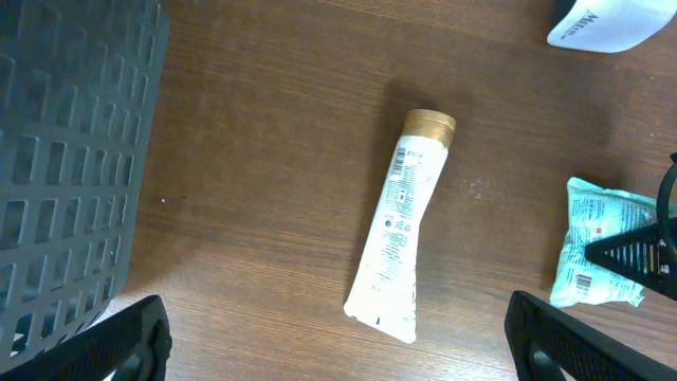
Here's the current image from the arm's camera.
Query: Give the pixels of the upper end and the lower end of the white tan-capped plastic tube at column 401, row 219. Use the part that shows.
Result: column 431, row 110 and column 370, row 330
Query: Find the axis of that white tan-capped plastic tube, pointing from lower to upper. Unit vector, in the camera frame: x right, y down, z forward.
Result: (0.25, -0.96, -0.08)
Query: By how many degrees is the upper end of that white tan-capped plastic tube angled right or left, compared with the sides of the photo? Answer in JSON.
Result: {"direction": "right", "degrees": 16}
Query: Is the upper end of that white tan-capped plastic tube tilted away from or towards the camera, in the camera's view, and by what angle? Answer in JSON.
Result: {"direction": "towards", "degrees": 7}
